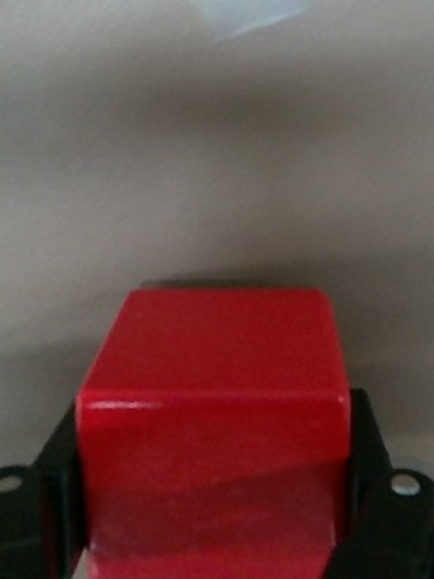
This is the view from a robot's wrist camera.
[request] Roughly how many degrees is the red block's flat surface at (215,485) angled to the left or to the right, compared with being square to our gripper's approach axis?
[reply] 2 deg right
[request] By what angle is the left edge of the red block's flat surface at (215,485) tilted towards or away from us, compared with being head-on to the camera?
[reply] 1 deg away
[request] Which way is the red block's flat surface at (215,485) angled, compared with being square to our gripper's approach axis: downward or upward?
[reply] down
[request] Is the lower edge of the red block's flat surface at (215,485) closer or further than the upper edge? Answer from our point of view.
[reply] further
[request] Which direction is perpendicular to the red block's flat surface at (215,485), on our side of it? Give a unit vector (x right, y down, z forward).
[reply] (-0.02, 0.42, -0.91)
